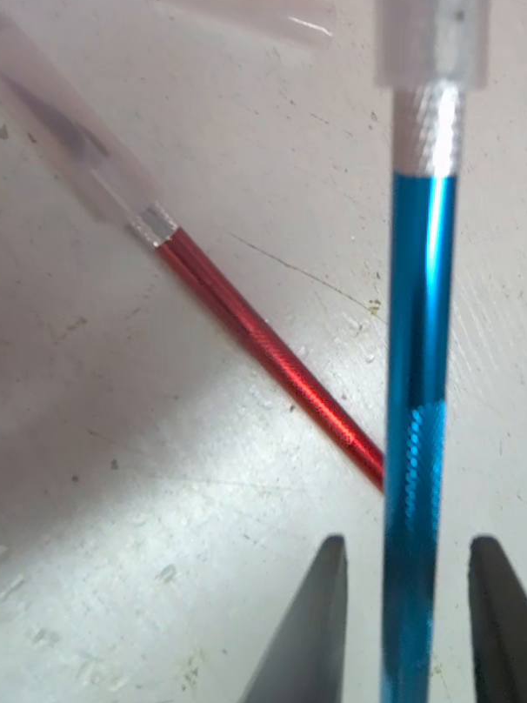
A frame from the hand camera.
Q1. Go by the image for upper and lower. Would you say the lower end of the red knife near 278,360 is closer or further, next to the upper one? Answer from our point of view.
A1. further

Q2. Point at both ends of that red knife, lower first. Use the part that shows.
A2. 389,480 and 166,237

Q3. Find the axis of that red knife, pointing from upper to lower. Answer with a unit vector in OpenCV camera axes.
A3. [0.65, 0.67, 0.37]

